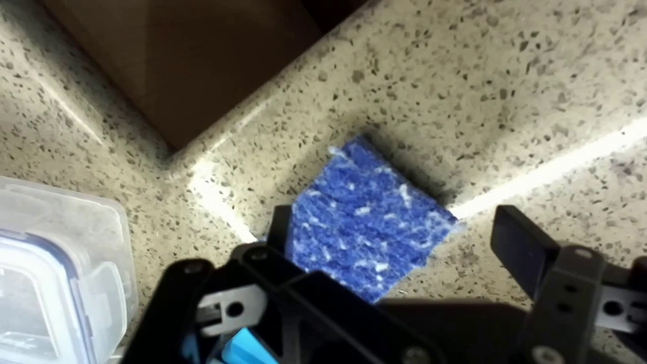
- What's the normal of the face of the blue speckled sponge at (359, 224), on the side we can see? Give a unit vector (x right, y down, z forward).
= x=-0.22, y=0.37, z=-0.90
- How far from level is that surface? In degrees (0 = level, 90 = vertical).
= 5°
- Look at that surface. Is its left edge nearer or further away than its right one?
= further away
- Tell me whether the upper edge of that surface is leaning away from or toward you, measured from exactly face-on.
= toward me
